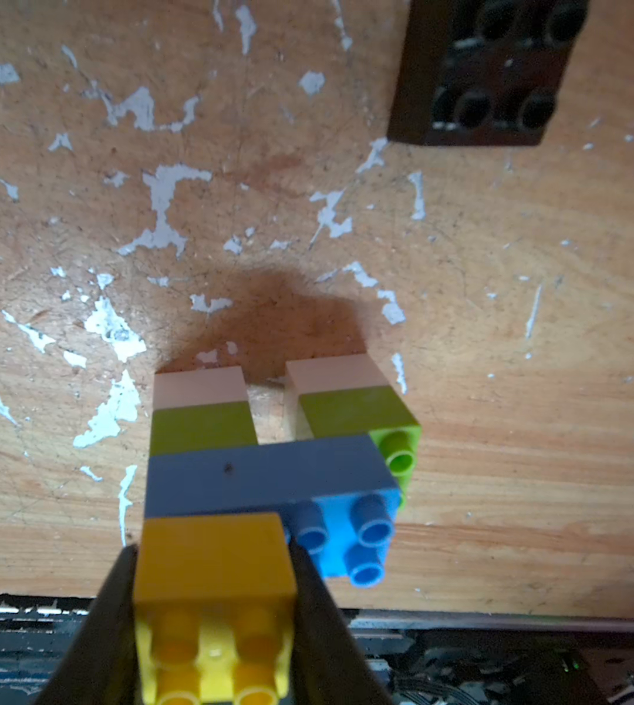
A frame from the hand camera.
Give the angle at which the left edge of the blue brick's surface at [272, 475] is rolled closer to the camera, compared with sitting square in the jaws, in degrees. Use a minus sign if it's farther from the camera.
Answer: -4
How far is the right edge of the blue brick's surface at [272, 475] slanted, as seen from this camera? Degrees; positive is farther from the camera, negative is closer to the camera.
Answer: 2
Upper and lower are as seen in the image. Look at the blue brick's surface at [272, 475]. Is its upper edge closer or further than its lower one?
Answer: further
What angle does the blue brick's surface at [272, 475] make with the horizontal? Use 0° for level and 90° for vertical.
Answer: 88°
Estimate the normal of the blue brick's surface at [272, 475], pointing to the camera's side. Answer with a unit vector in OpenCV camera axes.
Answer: [0.07, -0.84, -0.54]
